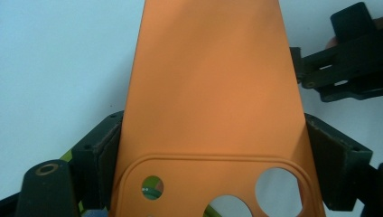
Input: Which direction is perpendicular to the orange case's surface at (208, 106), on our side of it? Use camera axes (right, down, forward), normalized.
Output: (0.01, -0.36, -0.93)
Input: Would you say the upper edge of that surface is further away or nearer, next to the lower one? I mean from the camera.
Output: further away
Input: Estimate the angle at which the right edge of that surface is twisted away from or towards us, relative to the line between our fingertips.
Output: 1 degree away from us
